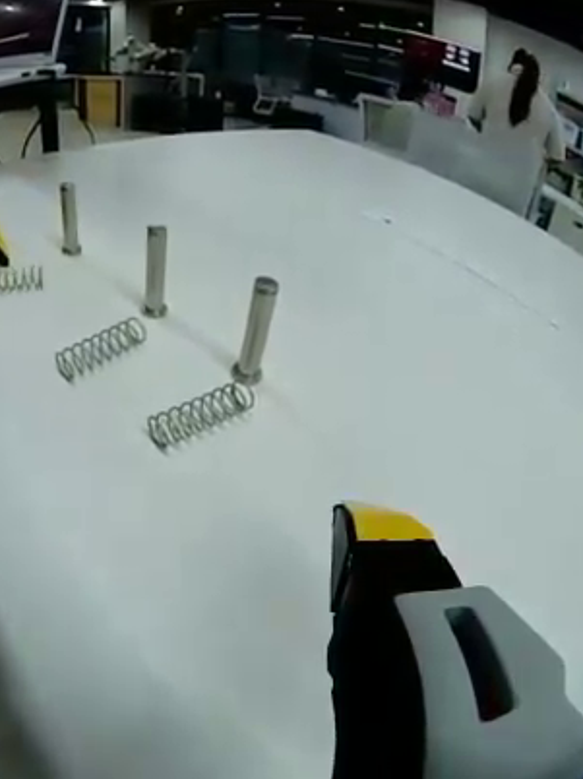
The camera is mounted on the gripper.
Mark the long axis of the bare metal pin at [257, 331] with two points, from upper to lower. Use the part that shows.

[268, 277] and [244, 384]

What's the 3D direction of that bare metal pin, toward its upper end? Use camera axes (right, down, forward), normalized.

x=0.25, y=-0.69, z=-0.68

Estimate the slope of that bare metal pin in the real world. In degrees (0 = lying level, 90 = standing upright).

88 degrees

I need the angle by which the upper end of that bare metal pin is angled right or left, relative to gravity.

0 degrees

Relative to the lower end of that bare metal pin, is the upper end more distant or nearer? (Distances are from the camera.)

nearer

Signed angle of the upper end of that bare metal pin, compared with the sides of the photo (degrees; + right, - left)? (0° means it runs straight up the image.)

13

